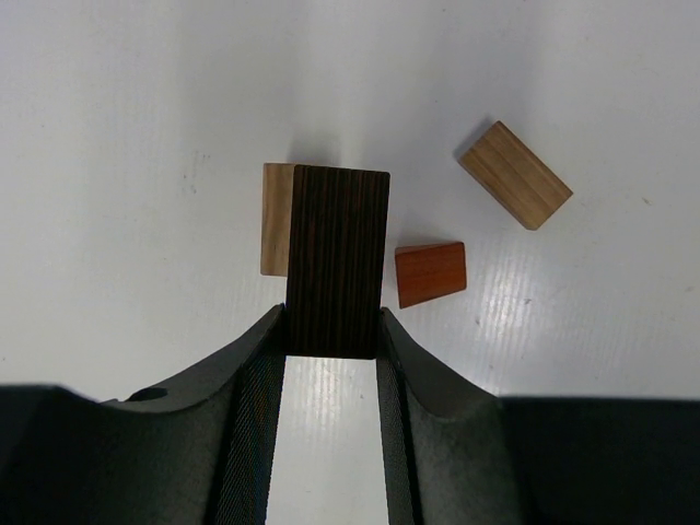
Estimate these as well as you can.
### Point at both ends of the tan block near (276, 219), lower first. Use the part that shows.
(273, 275) and (280, 162)

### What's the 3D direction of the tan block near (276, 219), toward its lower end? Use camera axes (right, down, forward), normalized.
[-0.09, 0.99, 0.12]

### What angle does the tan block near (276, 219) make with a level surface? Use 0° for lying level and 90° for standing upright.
0 degrees.

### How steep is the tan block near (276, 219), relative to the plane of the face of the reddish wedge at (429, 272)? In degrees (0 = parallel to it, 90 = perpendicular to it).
9 degrees.

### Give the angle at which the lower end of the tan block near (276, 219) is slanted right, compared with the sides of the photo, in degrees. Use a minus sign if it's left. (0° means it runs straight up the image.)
-4

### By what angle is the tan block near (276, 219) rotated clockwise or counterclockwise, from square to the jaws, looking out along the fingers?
Clockwise by 6 degrees.

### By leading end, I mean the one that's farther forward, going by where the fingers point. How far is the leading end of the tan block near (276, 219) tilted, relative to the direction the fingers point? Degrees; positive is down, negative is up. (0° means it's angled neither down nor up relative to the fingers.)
-47

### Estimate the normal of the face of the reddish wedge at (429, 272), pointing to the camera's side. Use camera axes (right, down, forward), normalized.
[0.61, 0.00, -0.79]

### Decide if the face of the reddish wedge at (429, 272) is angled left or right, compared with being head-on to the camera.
Right.

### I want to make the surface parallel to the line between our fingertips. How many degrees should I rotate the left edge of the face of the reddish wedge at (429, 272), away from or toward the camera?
Turn it away from the camera by 38 degrees.

